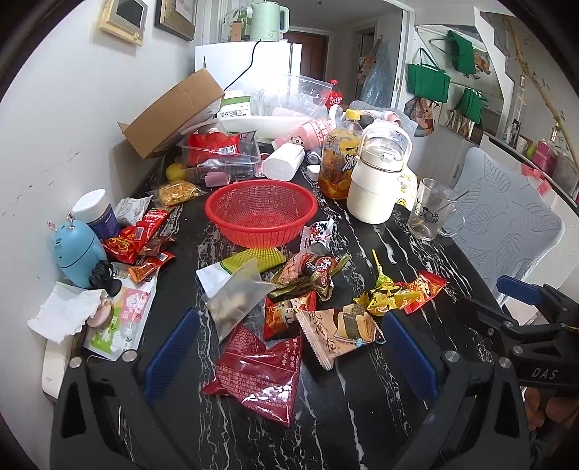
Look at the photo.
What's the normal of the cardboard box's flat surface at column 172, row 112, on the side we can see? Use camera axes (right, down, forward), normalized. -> [0.39, 0.42, -0.82]
